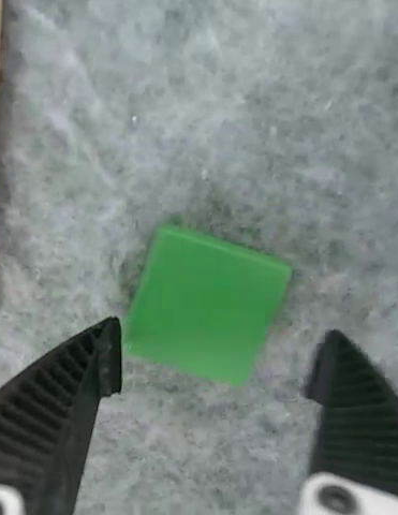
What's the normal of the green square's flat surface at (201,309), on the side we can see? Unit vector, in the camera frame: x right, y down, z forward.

x=0.11, y=0.31, z=-0.95

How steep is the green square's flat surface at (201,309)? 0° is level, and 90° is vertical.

1 degree

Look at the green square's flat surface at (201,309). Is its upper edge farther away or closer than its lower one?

closer

